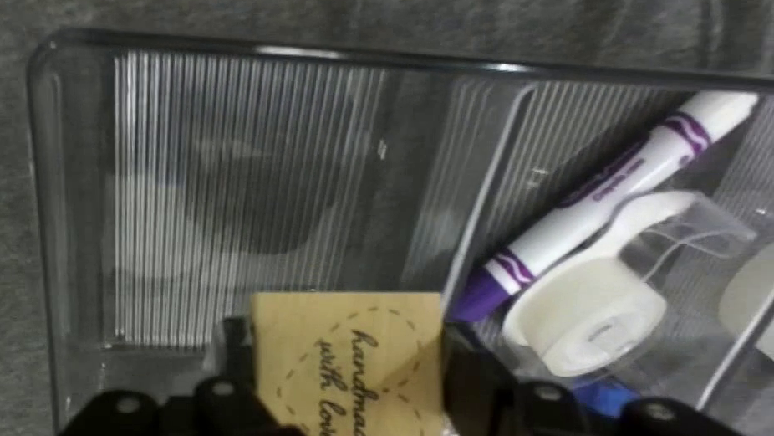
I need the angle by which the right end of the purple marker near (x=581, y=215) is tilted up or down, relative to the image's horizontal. 38 deg up
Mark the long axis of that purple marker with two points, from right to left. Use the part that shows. (x=746, y=87) and (x=451, y=317)
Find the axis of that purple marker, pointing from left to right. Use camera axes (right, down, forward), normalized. (0.75, -0.66, -0.01)
